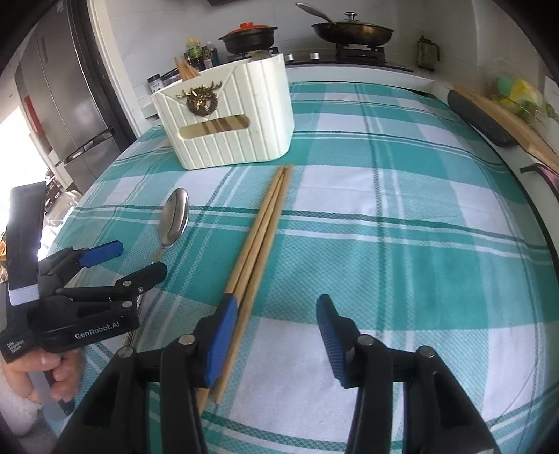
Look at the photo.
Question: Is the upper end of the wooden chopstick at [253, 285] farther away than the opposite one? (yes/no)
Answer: yes

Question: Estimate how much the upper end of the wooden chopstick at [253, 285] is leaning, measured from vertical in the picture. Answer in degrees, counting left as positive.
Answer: -17

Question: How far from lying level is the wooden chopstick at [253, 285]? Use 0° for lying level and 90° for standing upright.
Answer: 0°

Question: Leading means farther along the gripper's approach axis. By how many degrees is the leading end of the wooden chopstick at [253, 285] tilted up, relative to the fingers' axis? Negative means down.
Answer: 41

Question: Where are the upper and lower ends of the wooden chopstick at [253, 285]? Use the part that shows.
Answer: [292, 165] and [217, 403]

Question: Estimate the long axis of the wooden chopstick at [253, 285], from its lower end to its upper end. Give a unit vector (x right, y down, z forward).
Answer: [0.23, -0.76, 0.61]

